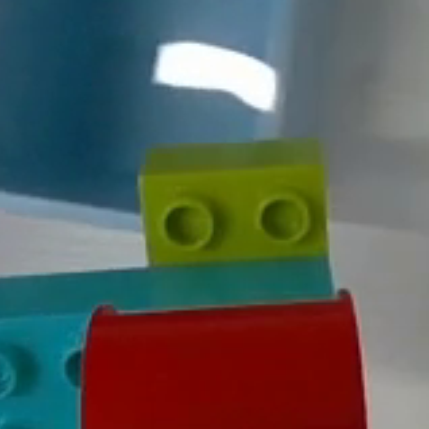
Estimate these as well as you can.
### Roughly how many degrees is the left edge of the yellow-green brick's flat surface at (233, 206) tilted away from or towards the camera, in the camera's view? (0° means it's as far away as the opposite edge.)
3° away from the camera

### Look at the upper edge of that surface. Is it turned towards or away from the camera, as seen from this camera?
towards the camera

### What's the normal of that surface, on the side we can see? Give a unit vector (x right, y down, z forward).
(-0.07, 0.16, -0.99)

